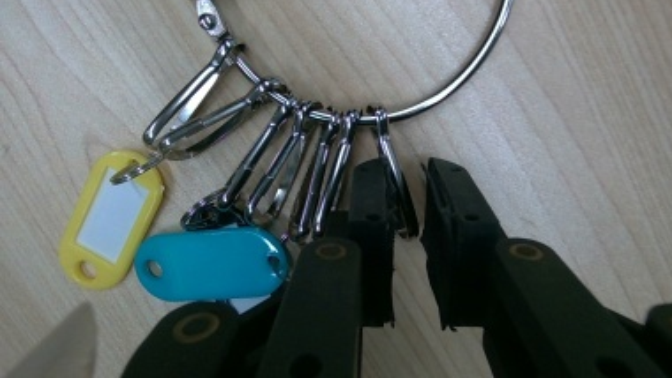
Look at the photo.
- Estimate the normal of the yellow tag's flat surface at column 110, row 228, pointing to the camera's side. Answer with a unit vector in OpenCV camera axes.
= (-0.15, 0.22, -0.96)
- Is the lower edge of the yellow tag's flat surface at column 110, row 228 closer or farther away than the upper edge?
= Farther away
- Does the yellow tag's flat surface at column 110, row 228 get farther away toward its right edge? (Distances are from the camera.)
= Nope
